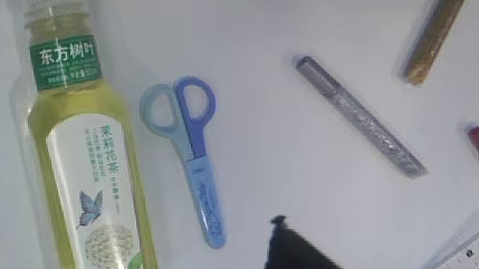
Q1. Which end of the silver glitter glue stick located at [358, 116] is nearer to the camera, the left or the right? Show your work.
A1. Ends: right [420, 177]; left [301, 59]
Axis, left to right (right, down, forward): x=0.68, y=0.65, z=0.36
Result: left

